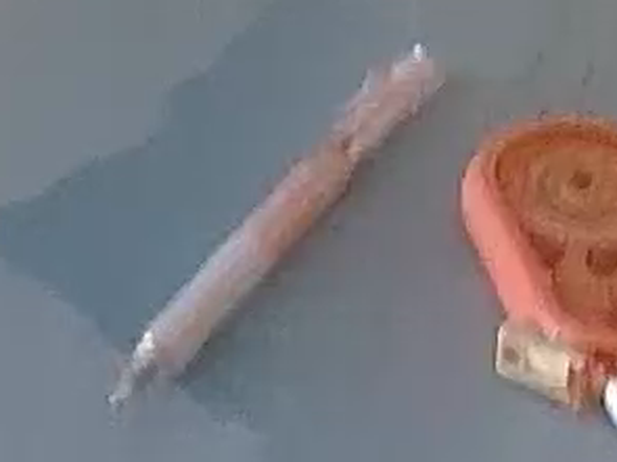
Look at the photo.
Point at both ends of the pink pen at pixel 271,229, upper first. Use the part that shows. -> 431,55 and 117,408
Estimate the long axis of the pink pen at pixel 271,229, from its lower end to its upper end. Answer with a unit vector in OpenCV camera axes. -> (0.48, -0.57, 0.66)
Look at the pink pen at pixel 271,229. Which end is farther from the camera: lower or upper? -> Upper.
